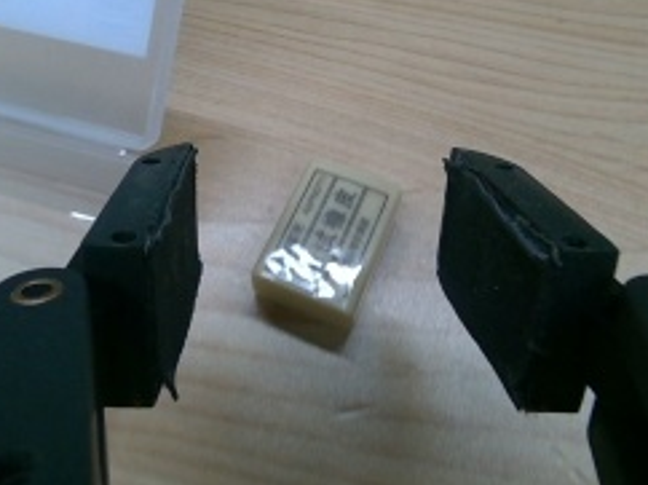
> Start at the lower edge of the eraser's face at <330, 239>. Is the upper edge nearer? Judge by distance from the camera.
no
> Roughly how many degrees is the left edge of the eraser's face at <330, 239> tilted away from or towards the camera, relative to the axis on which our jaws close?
away by 2 degrees
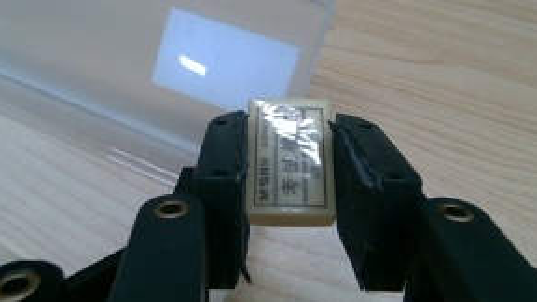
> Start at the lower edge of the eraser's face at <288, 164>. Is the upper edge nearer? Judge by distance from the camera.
no
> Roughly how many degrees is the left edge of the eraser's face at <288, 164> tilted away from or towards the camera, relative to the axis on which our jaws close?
towards by 2 degrees
